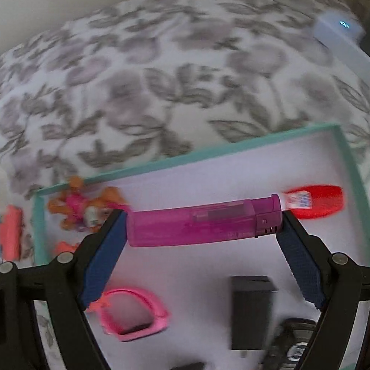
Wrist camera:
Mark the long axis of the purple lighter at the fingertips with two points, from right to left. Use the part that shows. column 282, row 214 and column 126, row 230
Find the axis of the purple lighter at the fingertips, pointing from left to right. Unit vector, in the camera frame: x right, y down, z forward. [0.98, -0.12, -0.18]
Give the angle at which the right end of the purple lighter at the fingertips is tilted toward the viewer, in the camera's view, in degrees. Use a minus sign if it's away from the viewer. 7
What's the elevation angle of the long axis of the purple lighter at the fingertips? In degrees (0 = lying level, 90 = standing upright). 1 deg.
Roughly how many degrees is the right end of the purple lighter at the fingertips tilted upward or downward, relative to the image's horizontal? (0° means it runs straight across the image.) 6 deg upward.
